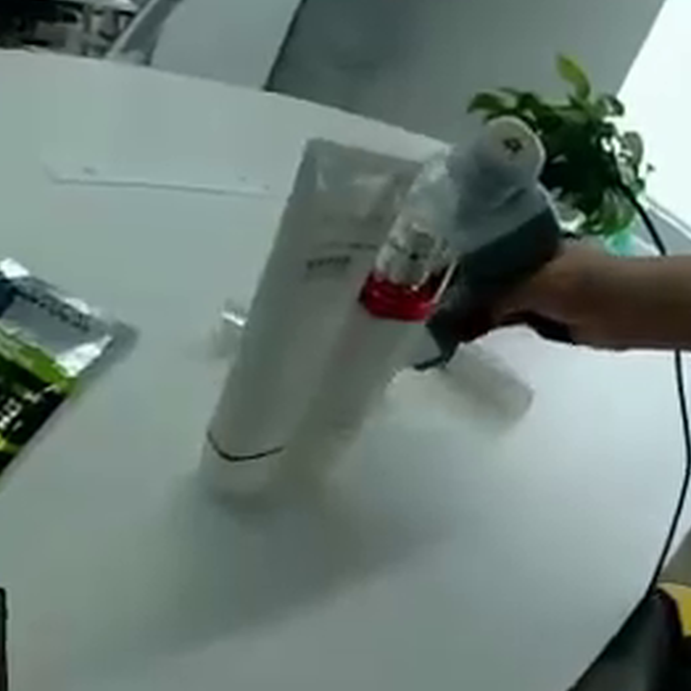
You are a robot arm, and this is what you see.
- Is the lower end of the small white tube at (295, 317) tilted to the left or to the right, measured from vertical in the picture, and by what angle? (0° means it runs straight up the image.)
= left by 22°
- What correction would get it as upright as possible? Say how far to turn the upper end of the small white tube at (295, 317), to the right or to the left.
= turn it right by 1°
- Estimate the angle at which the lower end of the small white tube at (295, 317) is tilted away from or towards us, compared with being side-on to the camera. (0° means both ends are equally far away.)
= away by 33°
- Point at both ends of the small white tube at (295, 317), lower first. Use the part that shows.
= (225, 493) and (369, 143)
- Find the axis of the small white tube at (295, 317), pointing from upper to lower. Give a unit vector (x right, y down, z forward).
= x=-0.38, y=0.78, z=0.49
